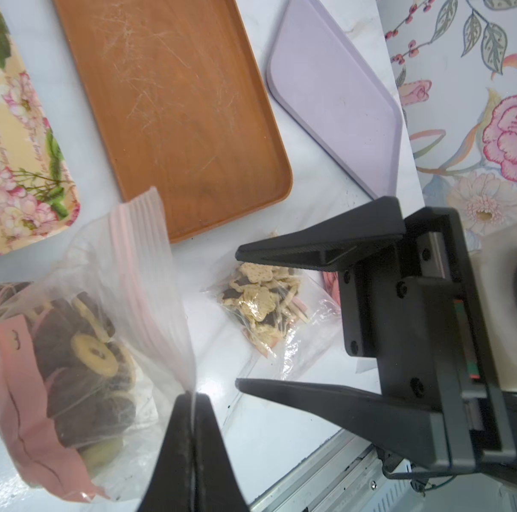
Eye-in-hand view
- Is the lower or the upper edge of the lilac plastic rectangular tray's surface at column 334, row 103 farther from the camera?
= Upper.
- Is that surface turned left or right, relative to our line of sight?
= Right.
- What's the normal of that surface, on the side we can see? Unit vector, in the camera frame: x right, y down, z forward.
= (0.68, -0.14, -0.72)
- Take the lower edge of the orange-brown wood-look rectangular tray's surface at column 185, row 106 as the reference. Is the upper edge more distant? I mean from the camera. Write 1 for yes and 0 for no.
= 1
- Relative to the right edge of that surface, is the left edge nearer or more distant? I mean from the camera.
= Nearer.
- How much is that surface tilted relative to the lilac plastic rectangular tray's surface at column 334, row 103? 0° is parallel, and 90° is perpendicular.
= 0°.
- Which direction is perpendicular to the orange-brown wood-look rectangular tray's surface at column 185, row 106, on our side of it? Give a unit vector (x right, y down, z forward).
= (0.68, -0.14, -0.72)
